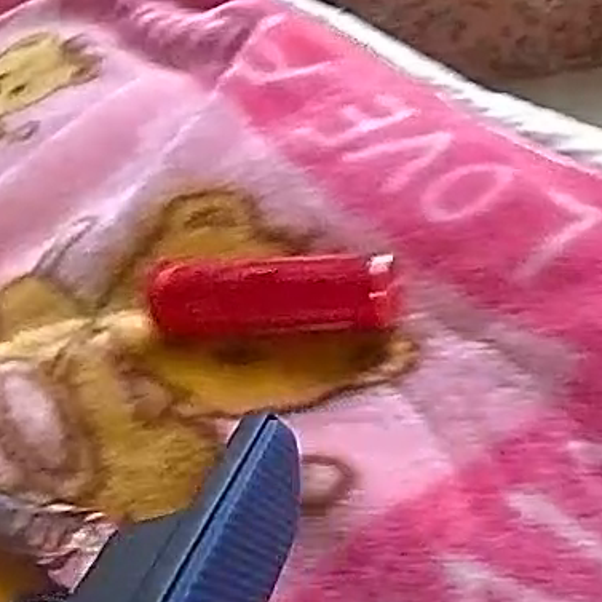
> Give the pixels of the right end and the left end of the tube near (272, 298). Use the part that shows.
(401, 297) and (144, 299)
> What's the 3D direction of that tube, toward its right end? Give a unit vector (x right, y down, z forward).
(0.95, -0.01, -0.31)
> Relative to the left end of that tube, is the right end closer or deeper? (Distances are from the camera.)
closer
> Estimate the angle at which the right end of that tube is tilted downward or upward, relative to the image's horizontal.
0 deg
